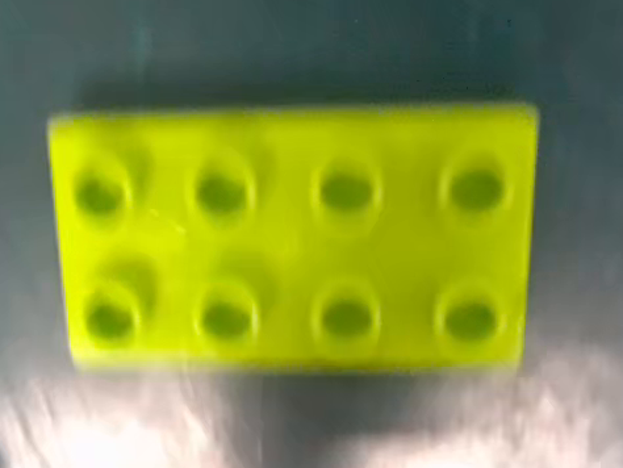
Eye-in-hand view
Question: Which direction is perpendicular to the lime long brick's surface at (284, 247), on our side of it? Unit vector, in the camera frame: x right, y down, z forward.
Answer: [-0.01, 0.12, -0.99]

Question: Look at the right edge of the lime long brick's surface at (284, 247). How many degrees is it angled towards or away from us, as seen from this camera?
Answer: 2 degrees towards us.

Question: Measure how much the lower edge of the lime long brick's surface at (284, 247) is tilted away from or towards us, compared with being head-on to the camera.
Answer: 8 degrees away from us.

